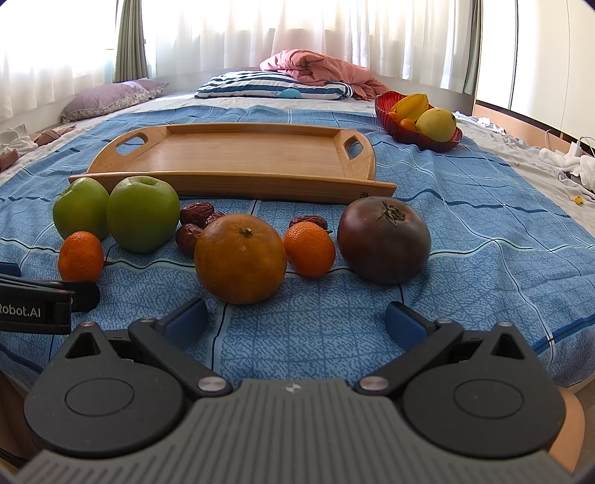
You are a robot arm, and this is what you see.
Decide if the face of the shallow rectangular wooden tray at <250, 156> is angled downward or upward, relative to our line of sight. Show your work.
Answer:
Normal (right, down, forward): [0.05, -0.81, -0.59]
Result: Upward.
